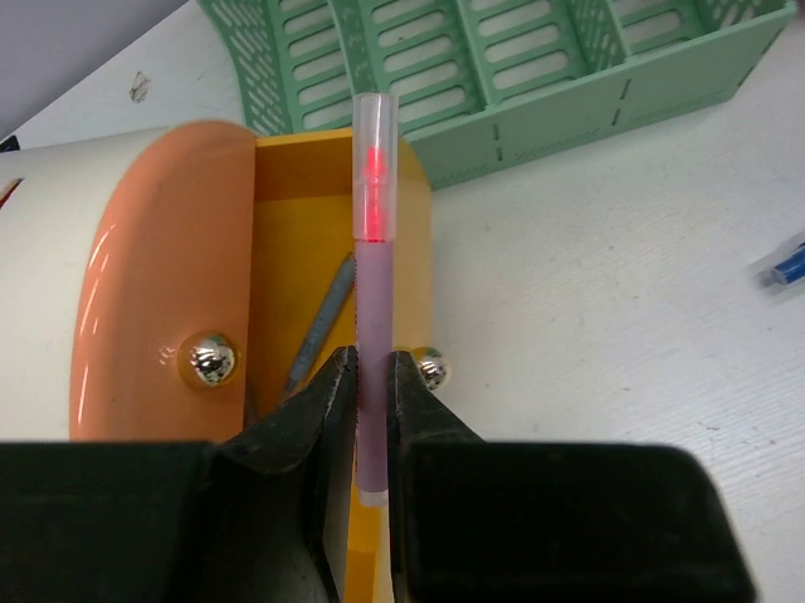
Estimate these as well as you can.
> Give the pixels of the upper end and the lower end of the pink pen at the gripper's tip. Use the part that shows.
(376, 93) and (371, 505)
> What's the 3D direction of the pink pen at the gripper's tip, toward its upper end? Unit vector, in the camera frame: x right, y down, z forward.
(0.02, -0.99, -0.12)
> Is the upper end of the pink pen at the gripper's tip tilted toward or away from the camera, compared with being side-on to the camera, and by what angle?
Toward by 8 degrees
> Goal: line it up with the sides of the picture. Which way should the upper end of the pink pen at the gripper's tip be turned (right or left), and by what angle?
Turn it left by 1 degree
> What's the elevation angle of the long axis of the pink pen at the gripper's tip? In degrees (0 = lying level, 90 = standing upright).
13 degrees
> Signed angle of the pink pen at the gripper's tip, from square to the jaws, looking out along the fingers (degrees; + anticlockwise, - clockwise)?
-1
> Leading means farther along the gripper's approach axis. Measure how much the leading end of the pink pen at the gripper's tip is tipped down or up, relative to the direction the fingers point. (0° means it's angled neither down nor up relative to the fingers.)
Up by 47 degrees
